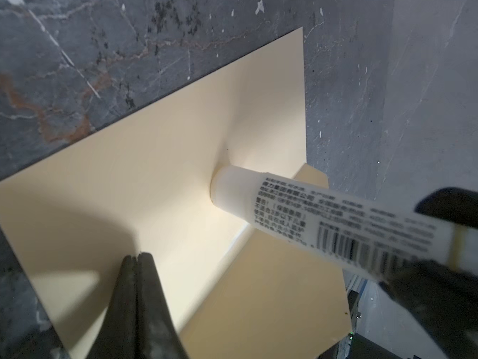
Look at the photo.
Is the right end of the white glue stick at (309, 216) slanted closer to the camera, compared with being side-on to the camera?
yes
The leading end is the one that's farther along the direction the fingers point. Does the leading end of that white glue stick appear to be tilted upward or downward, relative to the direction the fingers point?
down
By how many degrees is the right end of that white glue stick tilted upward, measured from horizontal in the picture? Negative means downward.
-19
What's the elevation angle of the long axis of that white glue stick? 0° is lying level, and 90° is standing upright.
88 deg
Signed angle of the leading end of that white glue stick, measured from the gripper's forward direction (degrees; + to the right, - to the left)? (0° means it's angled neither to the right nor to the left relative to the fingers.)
-37
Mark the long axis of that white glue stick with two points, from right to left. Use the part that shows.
(477, 275) and (212, 182)
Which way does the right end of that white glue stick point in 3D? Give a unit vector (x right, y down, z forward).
(0.85, 0.24, -0.47)
